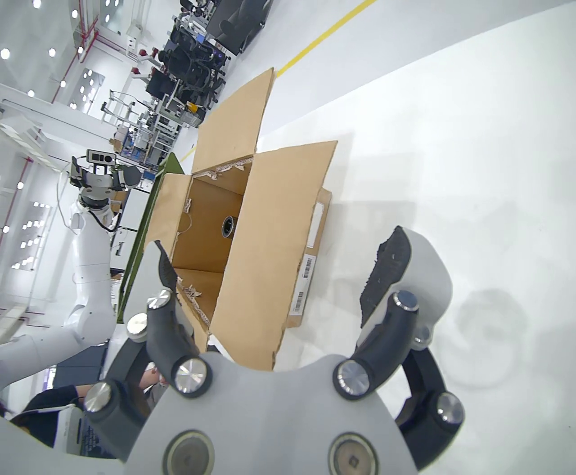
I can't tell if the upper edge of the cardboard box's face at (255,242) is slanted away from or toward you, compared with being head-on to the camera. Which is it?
away from me
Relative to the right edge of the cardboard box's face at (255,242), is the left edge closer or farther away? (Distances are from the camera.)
farther away
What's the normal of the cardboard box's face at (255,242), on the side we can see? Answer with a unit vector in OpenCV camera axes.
[-0.71, -0.17, -0.68]
